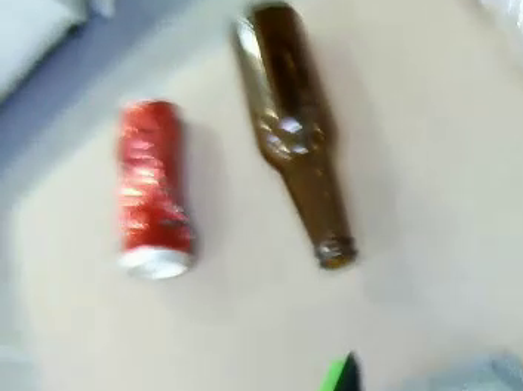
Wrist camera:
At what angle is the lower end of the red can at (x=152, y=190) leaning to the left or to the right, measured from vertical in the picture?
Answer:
to the right by 3 deg
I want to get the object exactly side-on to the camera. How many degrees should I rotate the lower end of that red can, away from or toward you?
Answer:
turn it away from me by 20 deg
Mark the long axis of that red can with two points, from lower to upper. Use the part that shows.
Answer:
(x=159, y=278) and (x=149, y=101)
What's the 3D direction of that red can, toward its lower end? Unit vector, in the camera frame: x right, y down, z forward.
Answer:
(0.13, 0.94, -0.31)
